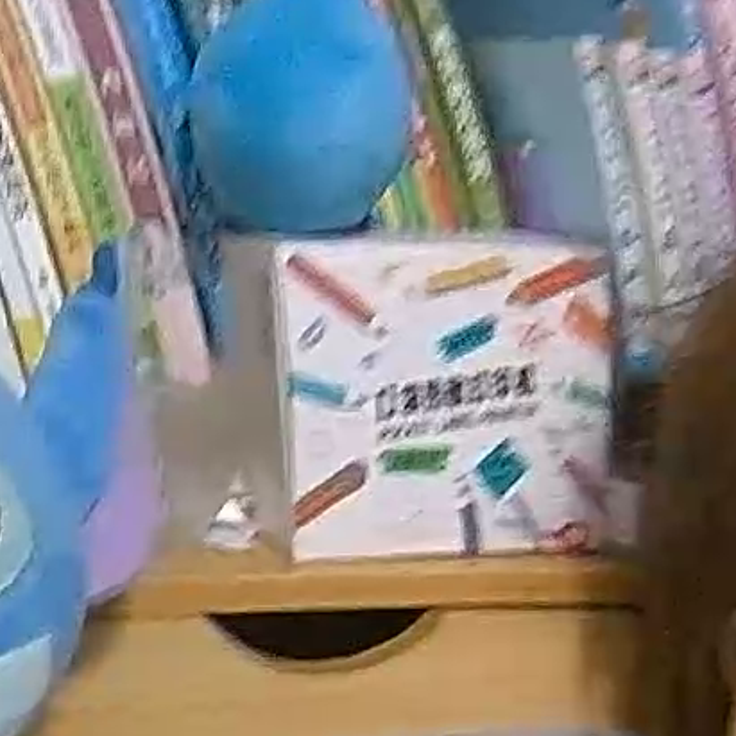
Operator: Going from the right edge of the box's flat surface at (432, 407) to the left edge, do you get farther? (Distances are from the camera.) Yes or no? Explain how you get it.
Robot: Normal (right, down, forward): [0.40, 0.12, -0.91]
Result: no
